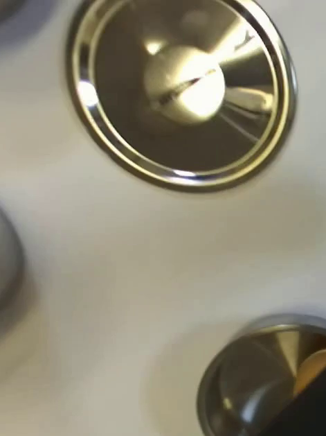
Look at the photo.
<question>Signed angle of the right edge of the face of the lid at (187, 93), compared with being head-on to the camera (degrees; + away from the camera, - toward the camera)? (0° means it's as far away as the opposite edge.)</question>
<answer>-16</answer>
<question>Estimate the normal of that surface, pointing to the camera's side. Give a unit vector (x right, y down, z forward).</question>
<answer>[-0.30, 0.26, -0.92]</answer>
